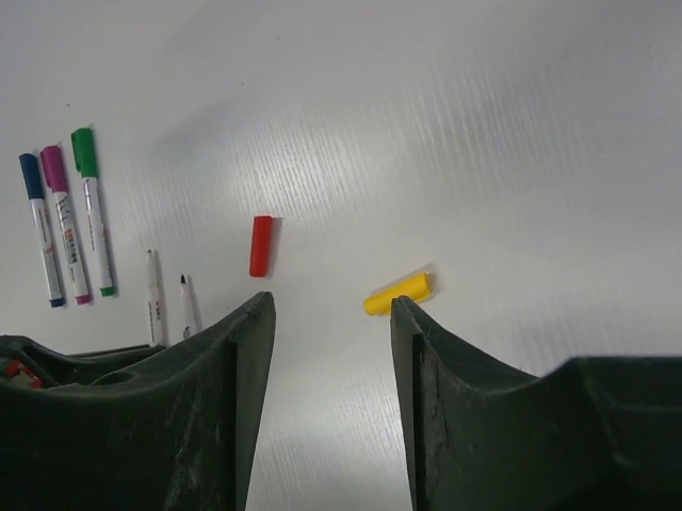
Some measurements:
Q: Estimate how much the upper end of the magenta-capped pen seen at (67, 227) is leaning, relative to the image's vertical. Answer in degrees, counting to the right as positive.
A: -13
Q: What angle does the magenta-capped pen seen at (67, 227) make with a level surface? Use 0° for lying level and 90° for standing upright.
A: 0 degrees
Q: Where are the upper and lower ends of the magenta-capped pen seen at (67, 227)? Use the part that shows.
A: (49, 146) and (84, 303)
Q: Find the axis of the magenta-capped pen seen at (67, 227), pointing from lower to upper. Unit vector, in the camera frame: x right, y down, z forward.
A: x=-0.24, y=-0.97, z=0.03
